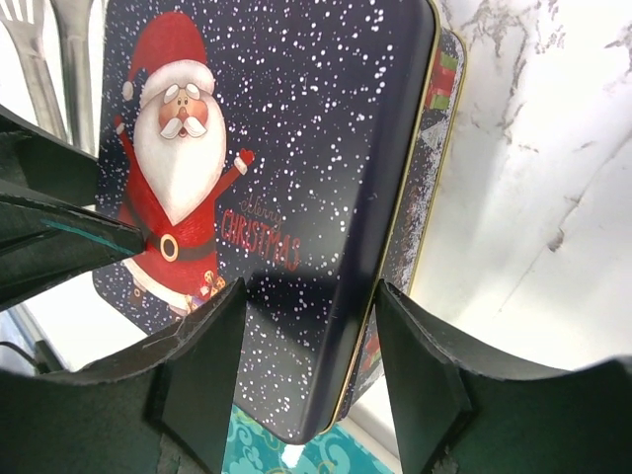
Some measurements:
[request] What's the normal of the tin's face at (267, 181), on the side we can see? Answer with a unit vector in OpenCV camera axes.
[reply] (-0.56, 0.11, -0.82)
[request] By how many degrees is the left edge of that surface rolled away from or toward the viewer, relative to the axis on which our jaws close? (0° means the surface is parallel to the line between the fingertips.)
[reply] Away from the viewer by 34 degrees
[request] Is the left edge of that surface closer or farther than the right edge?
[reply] Farther
